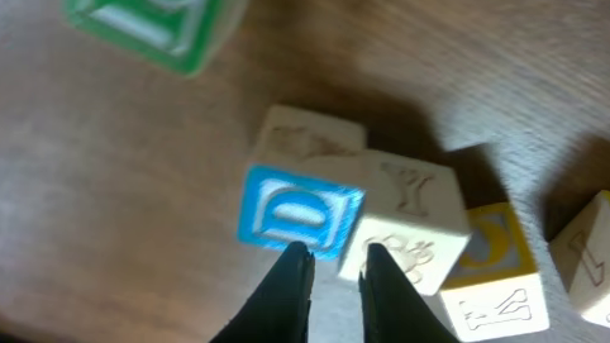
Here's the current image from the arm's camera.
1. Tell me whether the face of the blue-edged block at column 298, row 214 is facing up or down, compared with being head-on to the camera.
down
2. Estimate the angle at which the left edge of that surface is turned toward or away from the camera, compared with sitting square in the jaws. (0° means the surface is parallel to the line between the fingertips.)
away from the camera by 4°
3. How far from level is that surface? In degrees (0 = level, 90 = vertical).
5°
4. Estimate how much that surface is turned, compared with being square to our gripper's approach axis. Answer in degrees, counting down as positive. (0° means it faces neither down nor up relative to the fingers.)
2
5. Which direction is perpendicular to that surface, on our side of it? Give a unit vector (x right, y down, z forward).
[-0.13, 0.56, -0.82]
